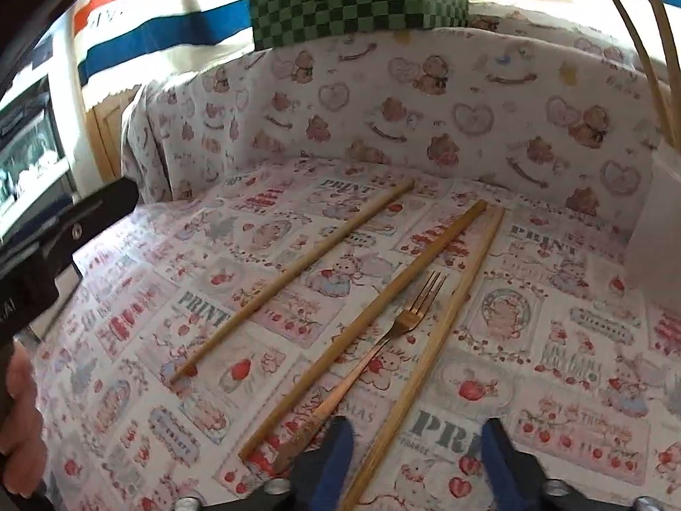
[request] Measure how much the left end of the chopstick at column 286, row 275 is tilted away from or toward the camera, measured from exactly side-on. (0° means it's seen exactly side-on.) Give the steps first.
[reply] Ends: left column 174, row 386; right column 414, row 181
Axis, right to left (right, down, forward): (-0.65, 0.54, -0.54)
Result: toward by 30 degrees
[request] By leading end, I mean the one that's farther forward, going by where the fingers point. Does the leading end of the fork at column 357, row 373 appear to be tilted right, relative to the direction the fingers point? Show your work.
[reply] Ends: upper column 446, row 276; lower column 271, row 471
Axis, lower to upper (right, down, forward): (0.68, -0.52, 0.52)
Fingers: (0.23, 0.01, 0.97)
Result: yep
